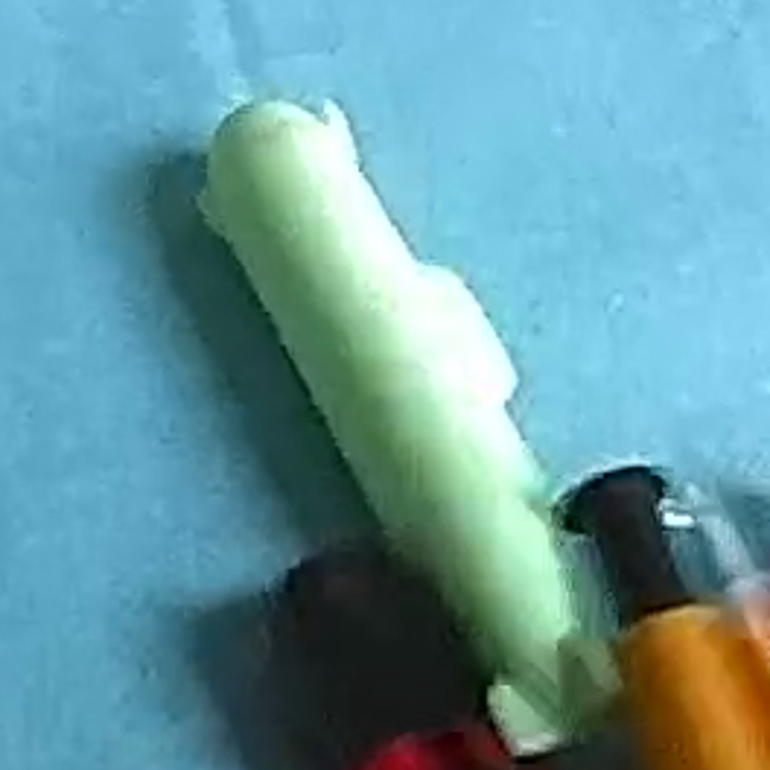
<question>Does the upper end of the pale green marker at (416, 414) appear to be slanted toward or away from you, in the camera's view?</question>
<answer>Away</answer>
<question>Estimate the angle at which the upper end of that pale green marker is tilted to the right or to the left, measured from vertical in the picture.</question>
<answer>Left by 28 deg</answer>
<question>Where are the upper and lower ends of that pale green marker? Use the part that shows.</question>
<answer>(247, 102) and (583, 727)</answer>
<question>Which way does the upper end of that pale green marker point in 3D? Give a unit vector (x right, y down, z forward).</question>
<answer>(-0.42, -0.78, 0.47)</answer>
